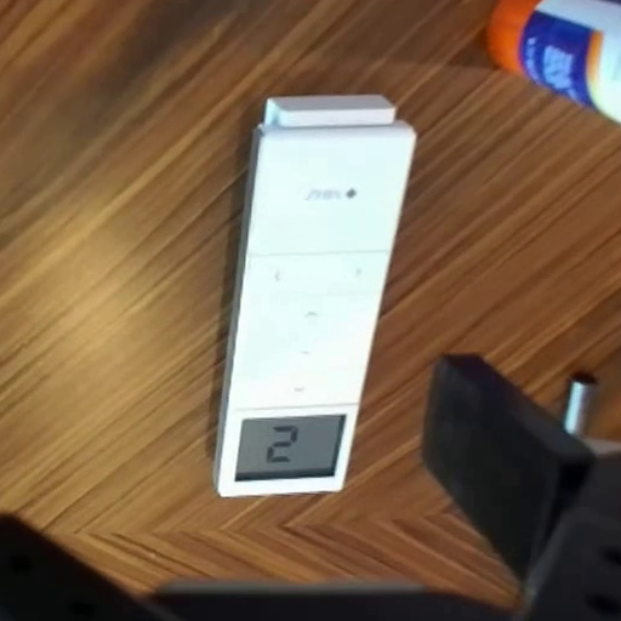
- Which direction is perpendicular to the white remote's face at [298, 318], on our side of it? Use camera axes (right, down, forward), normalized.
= x=0.25, y=0.53, z=-0.81
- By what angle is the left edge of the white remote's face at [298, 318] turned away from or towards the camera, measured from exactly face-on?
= towards by 16 degrees
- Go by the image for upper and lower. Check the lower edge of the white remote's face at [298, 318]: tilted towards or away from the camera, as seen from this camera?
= away
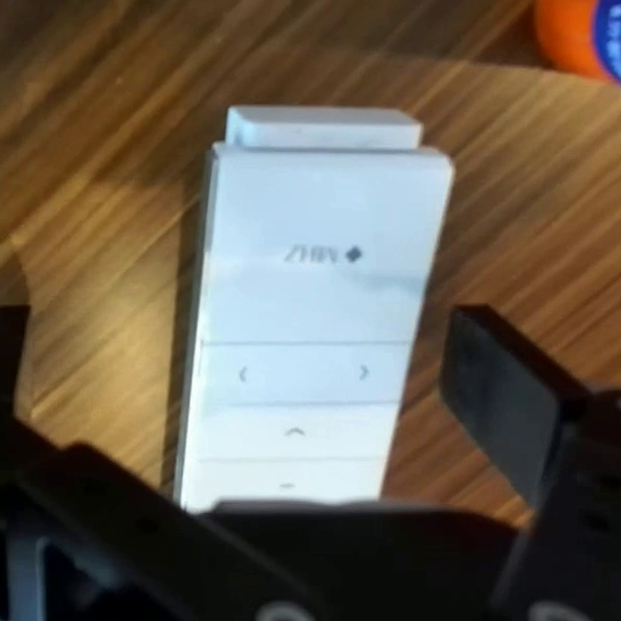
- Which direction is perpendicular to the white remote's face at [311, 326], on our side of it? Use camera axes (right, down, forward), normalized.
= x=0.27, y=0.47, z=-0.84
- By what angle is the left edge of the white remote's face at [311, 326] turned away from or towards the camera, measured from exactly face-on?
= towards by 18 degrees
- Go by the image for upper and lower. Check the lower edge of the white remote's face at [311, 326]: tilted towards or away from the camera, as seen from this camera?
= away
